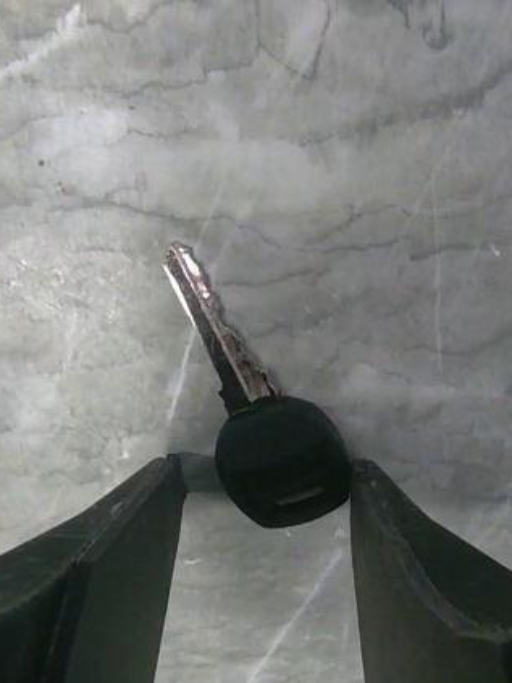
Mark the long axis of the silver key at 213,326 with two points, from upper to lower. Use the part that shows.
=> 169,244 and 255,406
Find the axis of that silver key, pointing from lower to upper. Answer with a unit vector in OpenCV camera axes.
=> [-0.43, -0.84, -0.33]
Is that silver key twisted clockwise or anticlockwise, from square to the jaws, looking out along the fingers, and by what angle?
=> 26 degrees anticlockwise
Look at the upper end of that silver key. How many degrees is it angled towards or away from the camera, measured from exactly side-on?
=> 17 degrees towards the camera
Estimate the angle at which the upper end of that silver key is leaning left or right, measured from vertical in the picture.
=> 28 degrees left
